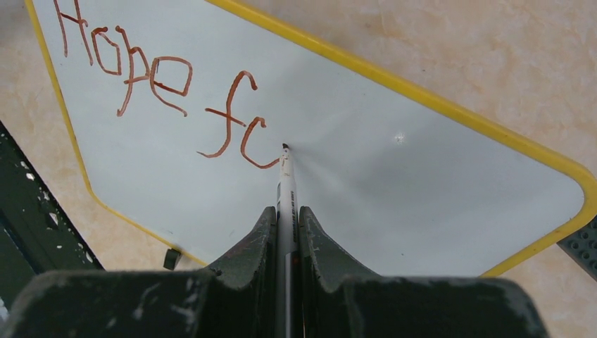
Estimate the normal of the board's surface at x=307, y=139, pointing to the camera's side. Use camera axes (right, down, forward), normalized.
(-0.33, 0.61, -0.72)
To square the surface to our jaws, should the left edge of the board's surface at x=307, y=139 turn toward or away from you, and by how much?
Turn it toward me by 20 degrees
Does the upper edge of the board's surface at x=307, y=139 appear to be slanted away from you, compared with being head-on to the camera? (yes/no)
No
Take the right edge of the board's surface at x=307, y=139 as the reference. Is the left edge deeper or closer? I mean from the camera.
Deeper
